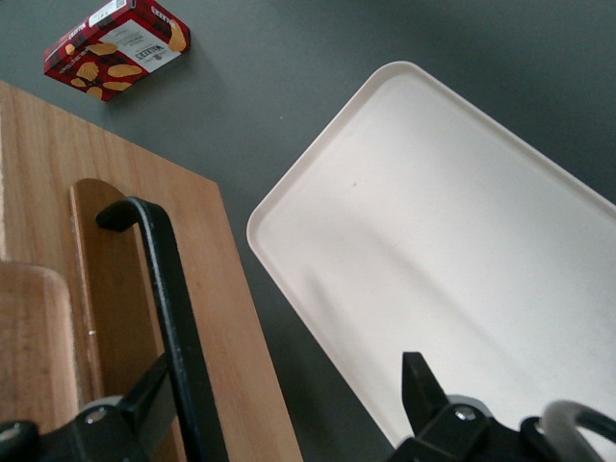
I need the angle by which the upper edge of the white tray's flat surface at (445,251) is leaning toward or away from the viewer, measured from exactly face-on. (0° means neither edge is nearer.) away by 7°
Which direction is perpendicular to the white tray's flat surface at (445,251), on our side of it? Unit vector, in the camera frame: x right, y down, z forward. x=-0.46, y=-0.17, z=-0.87
